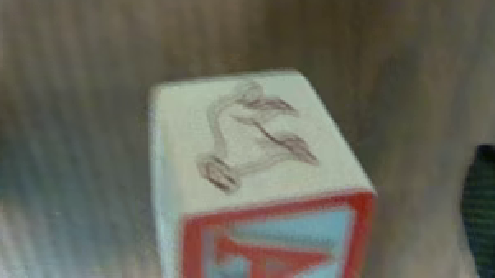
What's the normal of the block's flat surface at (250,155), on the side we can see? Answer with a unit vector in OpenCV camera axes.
[0.07, -0.67, -0.73]
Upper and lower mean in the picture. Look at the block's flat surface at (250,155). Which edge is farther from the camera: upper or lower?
The upper edge
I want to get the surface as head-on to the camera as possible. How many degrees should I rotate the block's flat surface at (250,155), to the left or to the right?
Turn it 6° to the left
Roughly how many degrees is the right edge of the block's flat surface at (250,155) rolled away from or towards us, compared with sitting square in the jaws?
1° away from us
